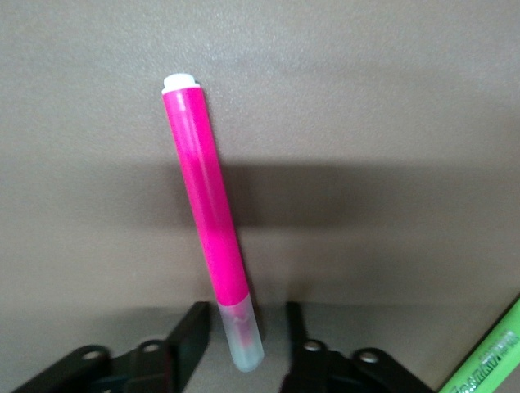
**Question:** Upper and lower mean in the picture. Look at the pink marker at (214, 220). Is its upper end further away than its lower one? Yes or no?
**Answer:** no

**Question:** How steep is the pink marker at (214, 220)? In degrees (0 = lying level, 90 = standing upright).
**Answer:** 0 degrees

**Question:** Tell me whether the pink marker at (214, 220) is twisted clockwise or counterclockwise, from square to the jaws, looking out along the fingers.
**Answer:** counterclockwise

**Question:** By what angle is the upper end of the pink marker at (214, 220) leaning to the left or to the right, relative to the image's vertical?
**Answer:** to the left by 15 degrees

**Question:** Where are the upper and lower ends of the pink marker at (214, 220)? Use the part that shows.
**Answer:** (176, 73) and (253, 369)

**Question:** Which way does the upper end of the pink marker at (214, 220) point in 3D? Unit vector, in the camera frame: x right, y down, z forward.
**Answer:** x=-0.20, y=-0.95, z=-0.25

